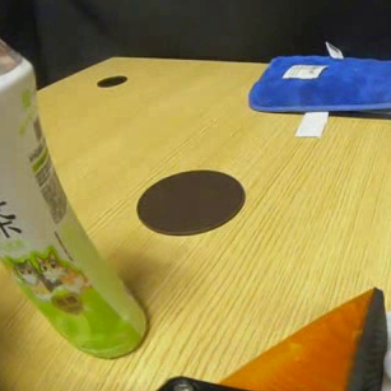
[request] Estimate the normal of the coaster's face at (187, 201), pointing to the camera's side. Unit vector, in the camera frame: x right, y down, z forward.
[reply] [-0.18, -0.81, -0.55]
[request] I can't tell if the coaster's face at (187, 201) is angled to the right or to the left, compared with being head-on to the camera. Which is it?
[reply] Left.
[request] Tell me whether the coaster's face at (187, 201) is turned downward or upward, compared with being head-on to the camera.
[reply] Up.
